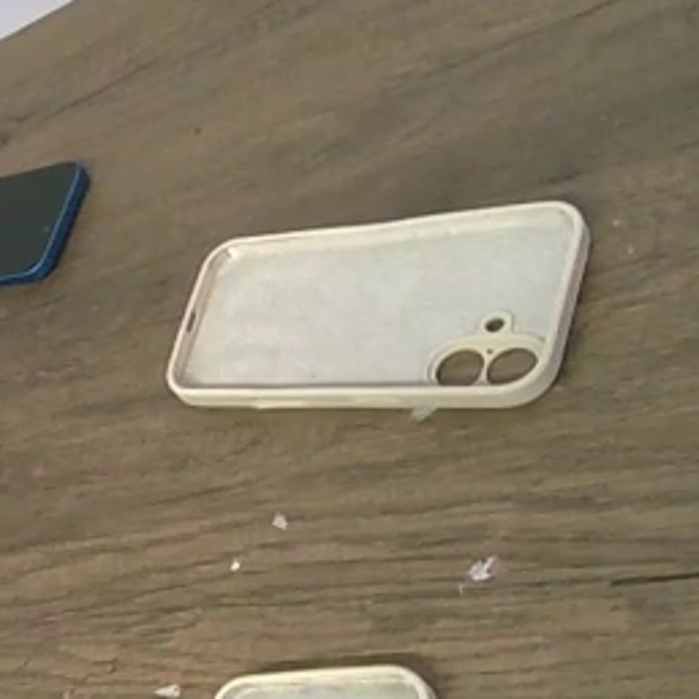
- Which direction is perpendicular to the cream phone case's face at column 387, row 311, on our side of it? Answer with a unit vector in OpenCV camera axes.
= (-0.40, -0.50, -0.77)
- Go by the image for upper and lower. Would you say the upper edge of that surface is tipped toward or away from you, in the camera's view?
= away
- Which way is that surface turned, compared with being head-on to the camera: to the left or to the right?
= left
